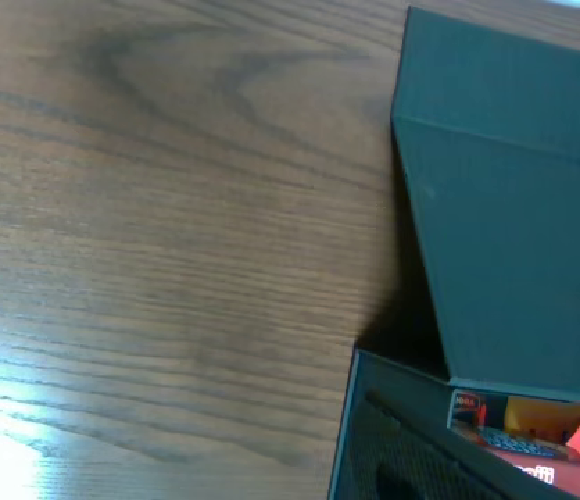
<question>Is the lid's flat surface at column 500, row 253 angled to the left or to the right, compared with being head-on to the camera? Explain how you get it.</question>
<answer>Normal (right, down, forward): (0.48, -0.41, -0.77)
Result: right</answer>
